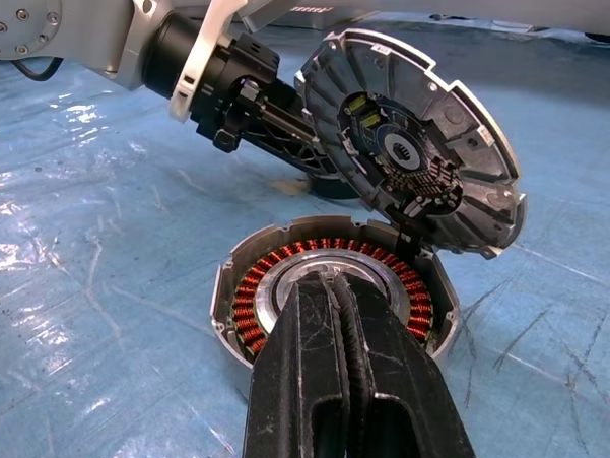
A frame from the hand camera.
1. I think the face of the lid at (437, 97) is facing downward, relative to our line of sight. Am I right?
Yes
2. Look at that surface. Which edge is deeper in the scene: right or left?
Left
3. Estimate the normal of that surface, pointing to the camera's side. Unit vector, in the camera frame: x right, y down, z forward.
x=-0.70, y=0.68, z=-0.21
